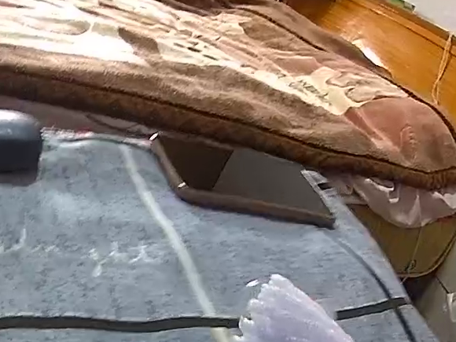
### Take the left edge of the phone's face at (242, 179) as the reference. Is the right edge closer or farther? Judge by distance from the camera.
Farther.

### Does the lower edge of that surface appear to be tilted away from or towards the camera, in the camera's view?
Towards.

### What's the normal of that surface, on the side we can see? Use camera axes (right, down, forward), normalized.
[0.42, -0.80, -0.42]

